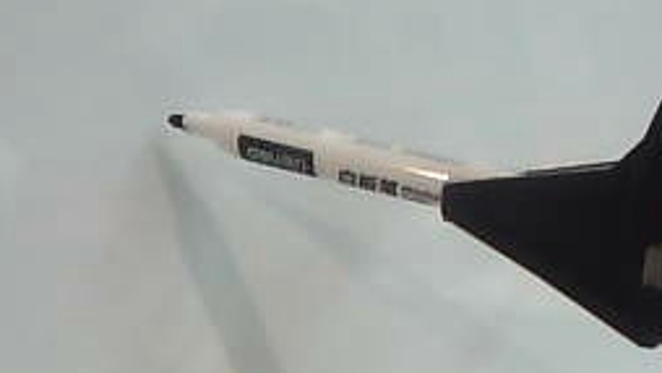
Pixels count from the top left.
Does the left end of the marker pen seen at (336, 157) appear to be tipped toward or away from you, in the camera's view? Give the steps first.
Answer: Ends: left (170, 117); right (496, 196)
Axis, right to left (right, down, forward): (-0.75, -0.18, 0.64)
Result: Away from me
